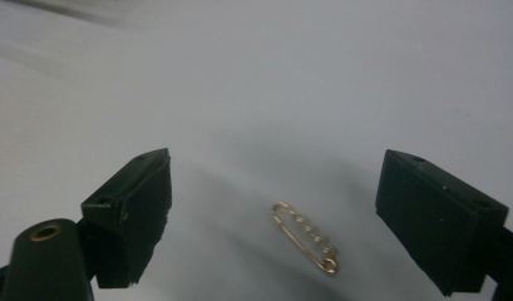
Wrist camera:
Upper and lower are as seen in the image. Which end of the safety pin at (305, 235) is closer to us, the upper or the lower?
The lower end.
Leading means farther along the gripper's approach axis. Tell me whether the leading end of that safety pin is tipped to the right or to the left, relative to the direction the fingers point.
To the left.
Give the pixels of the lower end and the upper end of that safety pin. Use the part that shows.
(339, 270) and (274, 204)
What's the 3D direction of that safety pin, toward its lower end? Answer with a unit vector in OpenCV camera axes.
x=0.65, y=0.60, z=-0.46
